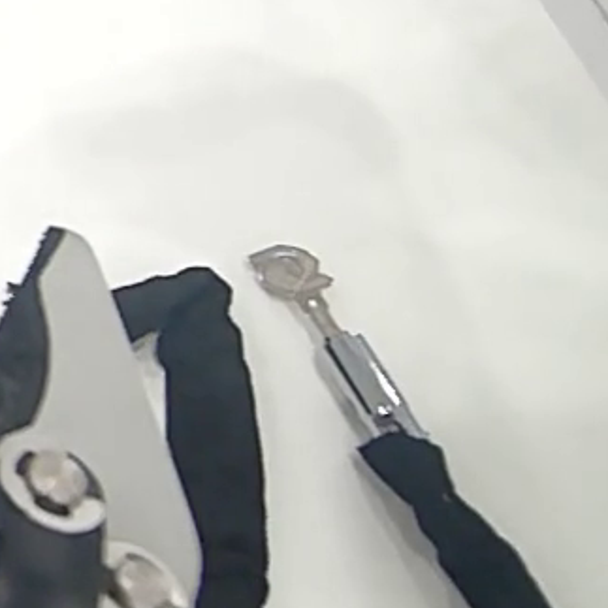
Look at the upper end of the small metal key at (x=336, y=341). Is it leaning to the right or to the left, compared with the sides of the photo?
Left.
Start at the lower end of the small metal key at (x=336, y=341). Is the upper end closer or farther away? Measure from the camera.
Farther away.
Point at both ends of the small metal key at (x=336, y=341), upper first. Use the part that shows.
(x=274, y=243) and (x=400, y=447)
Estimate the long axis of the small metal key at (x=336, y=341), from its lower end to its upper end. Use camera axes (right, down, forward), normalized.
[-0.40, -0.79, 0.46]
